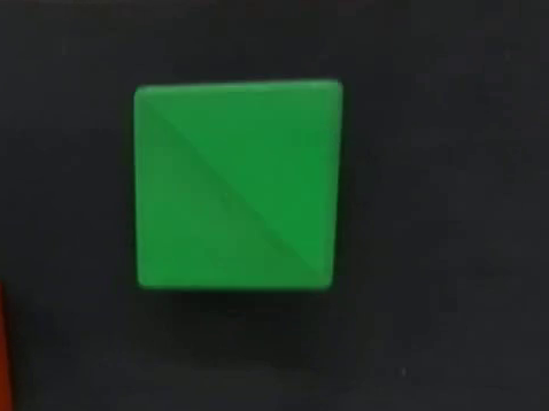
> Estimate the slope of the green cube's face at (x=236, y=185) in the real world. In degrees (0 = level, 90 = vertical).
1 degree
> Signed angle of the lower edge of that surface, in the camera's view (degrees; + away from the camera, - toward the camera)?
2
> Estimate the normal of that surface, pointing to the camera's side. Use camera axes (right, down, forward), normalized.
(0.02, 0.06, -1.00)
